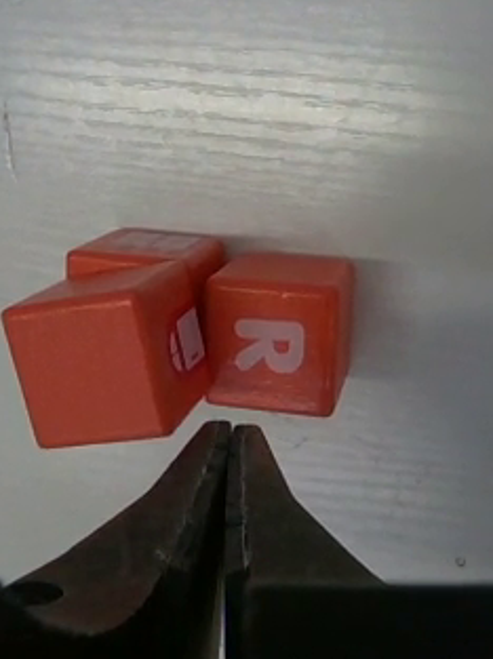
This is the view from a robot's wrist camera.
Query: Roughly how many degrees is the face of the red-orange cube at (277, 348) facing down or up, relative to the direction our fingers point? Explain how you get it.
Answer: Normal (right, down, forward): (-0.19, 0.25, -0.95)
Fingers: (0.02, -0.76, 0.65)
Result: 34° up
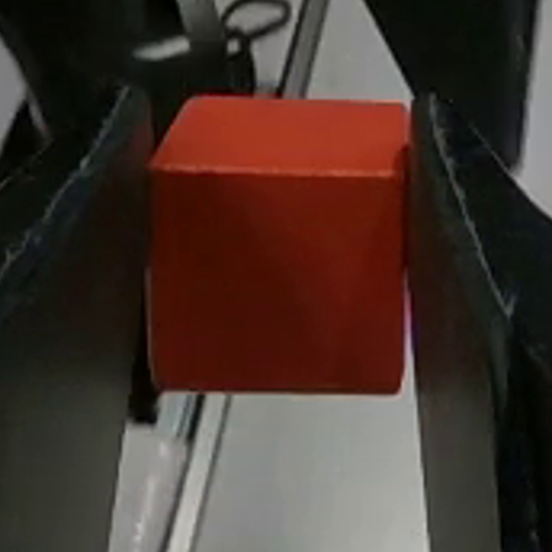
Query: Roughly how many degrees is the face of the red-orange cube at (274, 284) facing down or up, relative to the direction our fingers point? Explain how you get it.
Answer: Normal (right, down, forward): (-0.04, 0.49, -0.87)
Fingers: (0.03, -0.90, 0.44)
Result: 35° up
